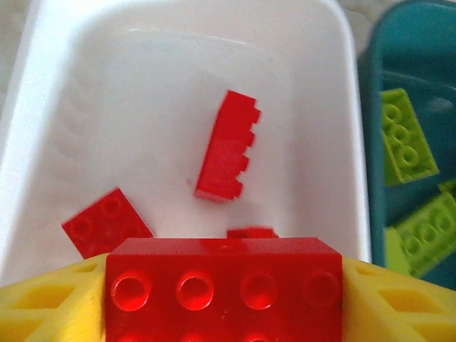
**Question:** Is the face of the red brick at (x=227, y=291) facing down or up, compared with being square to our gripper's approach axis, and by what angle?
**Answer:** 34 degrees up

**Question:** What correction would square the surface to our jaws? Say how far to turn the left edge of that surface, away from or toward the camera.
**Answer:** turn it 3 degrees away from the camera

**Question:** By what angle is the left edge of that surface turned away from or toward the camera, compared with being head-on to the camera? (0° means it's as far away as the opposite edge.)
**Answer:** 4 degrees toward

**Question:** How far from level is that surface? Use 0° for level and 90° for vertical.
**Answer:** 8 degrees

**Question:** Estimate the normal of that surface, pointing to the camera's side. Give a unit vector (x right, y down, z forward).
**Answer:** [0.07, -0.11, -0.99]

